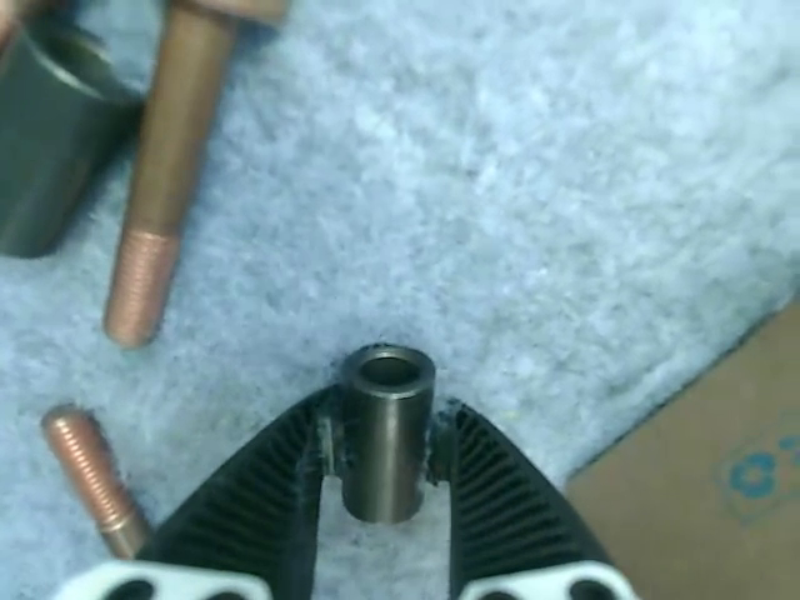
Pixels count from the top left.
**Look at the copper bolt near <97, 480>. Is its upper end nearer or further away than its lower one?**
Nearer.

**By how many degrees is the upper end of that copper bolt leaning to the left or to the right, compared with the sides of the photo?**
To the left by 28 degrees.

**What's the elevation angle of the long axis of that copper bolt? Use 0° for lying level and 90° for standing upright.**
6 degrees.

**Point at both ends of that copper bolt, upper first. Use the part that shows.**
<57, 406> and <136, 555>

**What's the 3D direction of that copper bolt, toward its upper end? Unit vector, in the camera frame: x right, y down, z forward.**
[-0.21, -0.90, -0.38]

